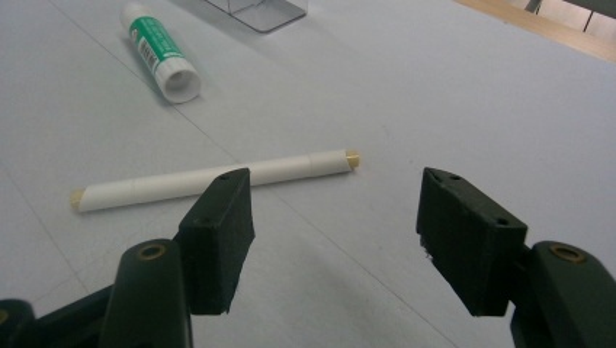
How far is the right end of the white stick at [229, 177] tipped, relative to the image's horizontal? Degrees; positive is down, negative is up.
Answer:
-8
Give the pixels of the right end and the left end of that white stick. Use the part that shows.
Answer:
[358, 158] and [71, 199]
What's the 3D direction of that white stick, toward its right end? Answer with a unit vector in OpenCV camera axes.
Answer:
(0.97, -0.14, 0.20)
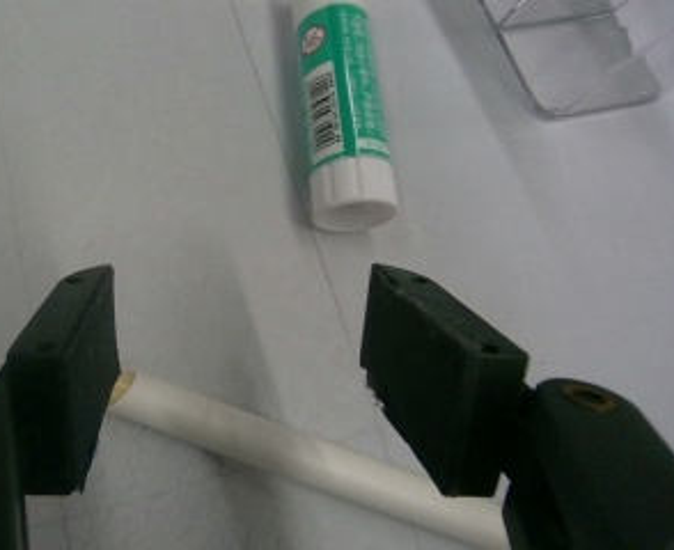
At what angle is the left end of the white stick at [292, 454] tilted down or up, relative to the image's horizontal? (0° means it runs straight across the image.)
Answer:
20° up
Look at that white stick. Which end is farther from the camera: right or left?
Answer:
Right
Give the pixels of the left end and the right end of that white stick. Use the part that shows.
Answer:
[116, 389] and [509, 535]
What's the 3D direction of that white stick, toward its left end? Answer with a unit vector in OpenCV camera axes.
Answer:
(-0.90, -0.35, -0.26)
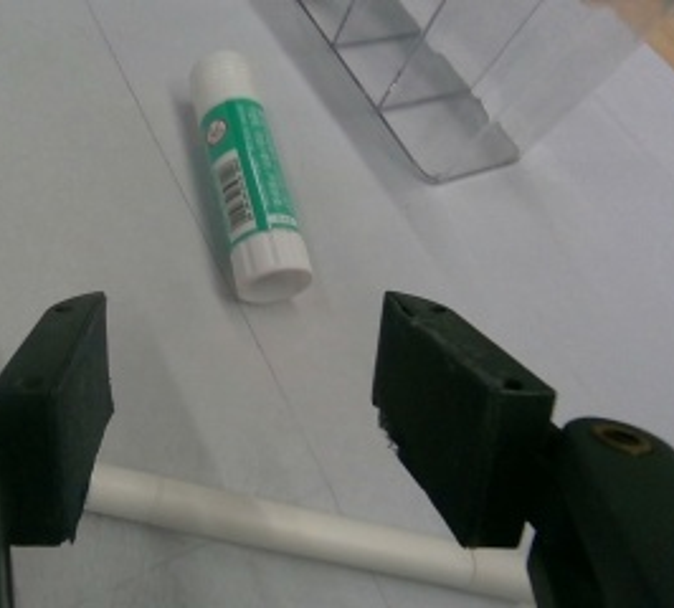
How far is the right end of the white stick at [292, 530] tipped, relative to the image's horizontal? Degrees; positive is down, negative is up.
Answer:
12
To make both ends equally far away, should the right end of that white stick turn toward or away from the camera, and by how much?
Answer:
Turn it 22° toward the camera
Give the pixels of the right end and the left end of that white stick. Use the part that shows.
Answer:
[533, 583] and [90, 486]
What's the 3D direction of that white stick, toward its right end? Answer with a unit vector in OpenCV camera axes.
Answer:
(0.91, 0.25, 0.32)
